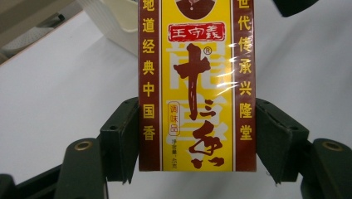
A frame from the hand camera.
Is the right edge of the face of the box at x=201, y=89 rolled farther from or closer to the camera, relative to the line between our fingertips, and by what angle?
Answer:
closer to the camera by 4°
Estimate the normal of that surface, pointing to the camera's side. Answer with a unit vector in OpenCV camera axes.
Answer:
x=-0.06, y=-0.02, z=-1.00
